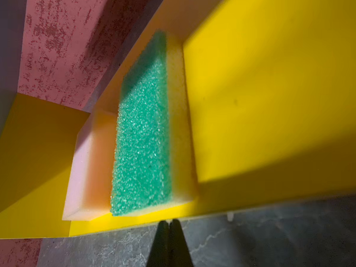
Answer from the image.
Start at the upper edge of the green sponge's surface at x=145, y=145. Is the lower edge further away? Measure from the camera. no
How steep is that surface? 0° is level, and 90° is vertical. 2 degrees
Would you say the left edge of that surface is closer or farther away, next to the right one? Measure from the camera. farther away
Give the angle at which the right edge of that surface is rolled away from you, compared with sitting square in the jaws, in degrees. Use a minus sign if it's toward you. -54
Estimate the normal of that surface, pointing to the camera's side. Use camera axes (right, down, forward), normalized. (-0.77, -0.22, -0.60)
